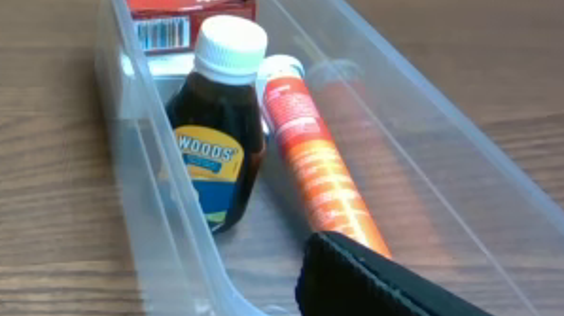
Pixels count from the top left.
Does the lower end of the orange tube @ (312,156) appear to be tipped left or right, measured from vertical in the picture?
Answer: right
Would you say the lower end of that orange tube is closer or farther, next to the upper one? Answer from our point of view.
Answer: closer
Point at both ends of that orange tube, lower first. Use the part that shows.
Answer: (365,263) and (264,60)
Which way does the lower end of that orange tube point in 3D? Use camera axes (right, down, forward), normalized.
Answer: [0.31, 0.78, -0.54]
